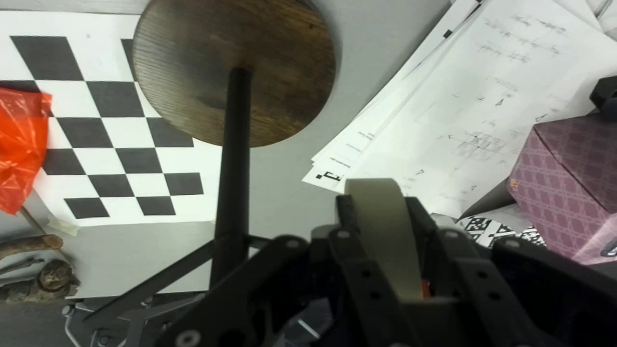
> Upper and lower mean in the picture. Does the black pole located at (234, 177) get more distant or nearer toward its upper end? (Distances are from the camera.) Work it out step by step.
Ends: upper (239, 67); lower (228, 288)
Axis, lower to upper (right, down, forward): [-0.11, -0.72, 0.68]
Result: more distant
